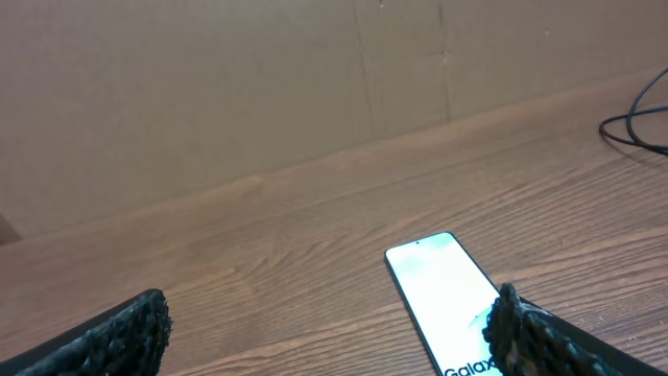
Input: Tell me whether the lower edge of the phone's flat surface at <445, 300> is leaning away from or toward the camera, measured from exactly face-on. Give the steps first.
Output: Normal (right, down, forward): [-0.23, -0.85, -0.48]
Result: Toward.
